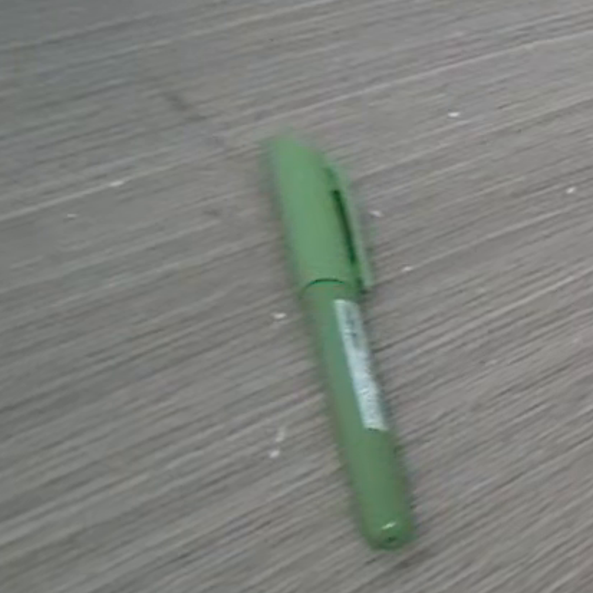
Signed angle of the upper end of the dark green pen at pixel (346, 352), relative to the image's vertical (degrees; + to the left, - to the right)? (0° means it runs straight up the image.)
12
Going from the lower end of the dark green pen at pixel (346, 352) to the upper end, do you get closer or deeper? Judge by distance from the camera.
Deeper
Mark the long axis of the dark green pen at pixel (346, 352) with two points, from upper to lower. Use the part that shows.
(300, 138) and (387, 548)
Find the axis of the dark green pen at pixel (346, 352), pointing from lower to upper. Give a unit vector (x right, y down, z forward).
[-0.07, -0.70, 0.71]
